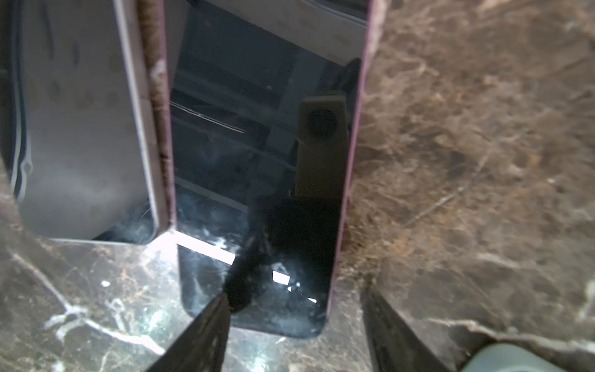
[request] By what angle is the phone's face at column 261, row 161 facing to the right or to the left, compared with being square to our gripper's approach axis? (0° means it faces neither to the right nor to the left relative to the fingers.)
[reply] 6 degrees to the left.
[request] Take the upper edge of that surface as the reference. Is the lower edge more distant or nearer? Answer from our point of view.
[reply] More distant.
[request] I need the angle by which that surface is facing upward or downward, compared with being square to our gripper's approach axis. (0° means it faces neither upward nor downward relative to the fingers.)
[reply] 13 degrees upward.
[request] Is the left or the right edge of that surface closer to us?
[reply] The right edge.
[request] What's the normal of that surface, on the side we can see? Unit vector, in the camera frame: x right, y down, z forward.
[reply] x=-0.10, y=0.25, z=-0.96
